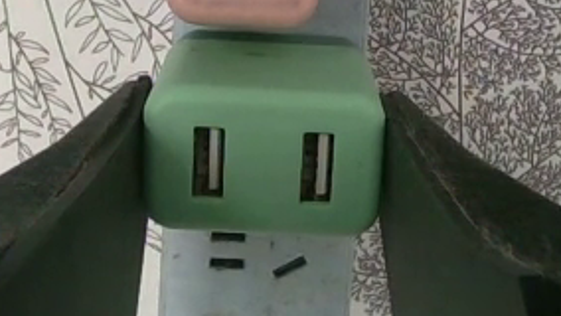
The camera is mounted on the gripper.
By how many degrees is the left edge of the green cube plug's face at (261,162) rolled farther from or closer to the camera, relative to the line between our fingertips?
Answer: 2° closer
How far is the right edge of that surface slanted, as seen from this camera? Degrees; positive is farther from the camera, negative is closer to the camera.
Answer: 1
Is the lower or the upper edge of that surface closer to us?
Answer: upper
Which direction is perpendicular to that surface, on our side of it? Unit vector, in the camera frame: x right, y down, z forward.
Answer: (0.04, 0.28, -0.96)
